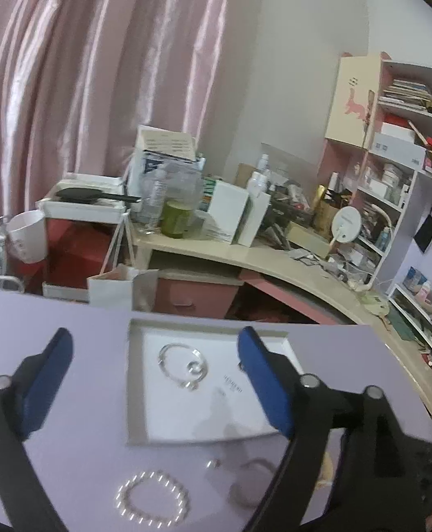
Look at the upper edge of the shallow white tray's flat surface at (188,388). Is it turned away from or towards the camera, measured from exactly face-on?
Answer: away from the camera
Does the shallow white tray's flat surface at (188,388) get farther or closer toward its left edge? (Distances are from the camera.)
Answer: closer
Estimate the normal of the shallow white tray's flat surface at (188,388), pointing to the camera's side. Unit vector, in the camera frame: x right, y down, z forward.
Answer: (0.33, -0.83, -0.44)
